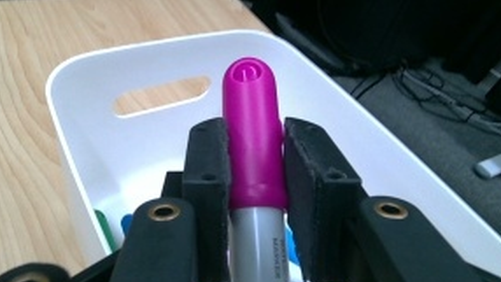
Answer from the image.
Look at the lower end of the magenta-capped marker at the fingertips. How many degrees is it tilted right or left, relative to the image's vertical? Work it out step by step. Ends: lower (263,209); upper (245,58)
Result: Right by 7 degrees.
